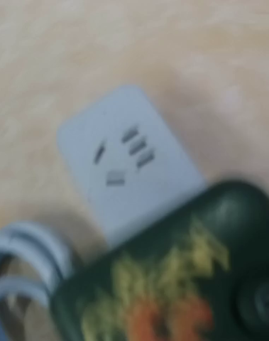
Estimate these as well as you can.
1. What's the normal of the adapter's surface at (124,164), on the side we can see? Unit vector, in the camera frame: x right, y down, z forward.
(-0.21, -0.32, -0.92)
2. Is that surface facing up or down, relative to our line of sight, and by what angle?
up by 20°
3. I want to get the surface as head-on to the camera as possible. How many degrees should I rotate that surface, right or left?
turn it right by 14°
